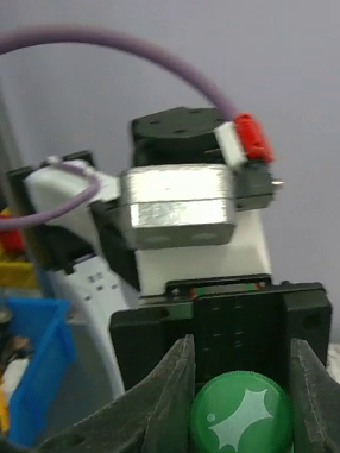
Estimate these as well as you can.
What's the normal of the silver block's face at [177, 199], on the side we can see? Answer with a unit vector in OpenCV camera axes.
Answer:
x=-0.06, y=-0.28, z=-0.96
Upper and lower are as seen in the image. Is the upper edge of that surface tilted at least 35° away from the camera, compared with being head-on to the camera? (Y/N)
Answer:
N
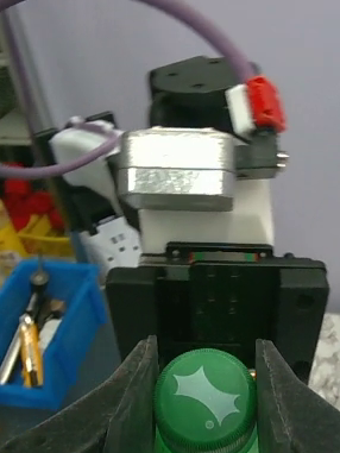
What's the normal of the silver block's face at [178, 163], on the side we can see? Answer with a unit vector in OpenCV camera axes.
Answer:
x=-0.09, y=-0.15, z=-0.99
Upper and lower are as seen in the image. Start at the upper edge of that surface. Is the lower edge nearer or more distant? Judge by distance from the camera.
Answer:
Nearer
